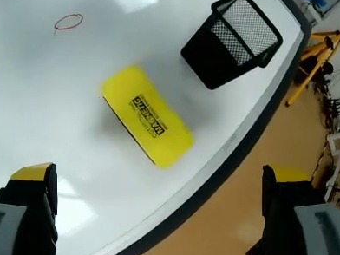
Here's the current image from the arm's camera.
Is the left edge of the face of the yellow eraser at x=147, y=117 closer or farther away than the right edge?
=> Closer
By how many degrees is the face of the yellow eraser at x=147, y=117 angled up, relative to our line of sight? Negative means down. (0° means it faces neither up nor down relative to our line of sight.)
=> 7
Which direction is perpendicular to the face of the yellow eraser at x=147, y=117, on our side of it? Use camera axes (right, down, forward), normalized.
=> (0.30, -0.07, -0.95)
